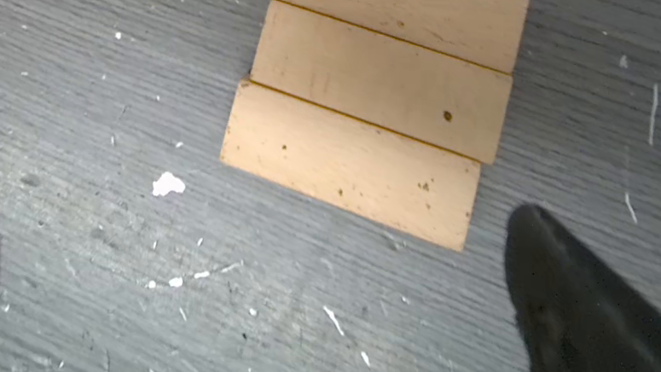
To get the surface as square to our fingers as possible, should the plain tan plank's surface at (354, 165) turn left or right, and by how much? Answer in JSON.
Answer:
{"turn": "right", "degrees": 12}
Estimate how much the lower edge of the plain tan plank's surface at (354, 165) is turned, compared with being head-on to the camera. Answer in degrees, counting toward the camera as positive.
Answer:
-15
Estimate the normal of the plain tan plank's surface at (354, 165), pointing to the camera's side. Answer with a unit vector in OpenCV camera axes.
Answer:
[-0.03, 0.29, -0.96]
